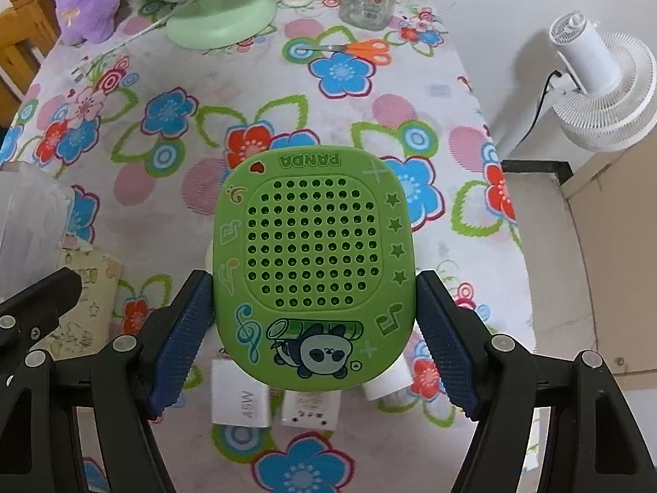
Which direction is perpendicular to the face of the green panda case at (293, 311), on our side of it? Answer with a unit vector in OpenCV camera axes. [0.02, -0.13, -0.99]
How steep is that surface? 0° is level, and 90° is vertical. 10 deg
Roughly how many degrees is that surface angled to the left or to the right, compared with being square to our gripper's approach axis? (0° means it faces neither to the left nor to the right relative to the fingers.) 2 deg left
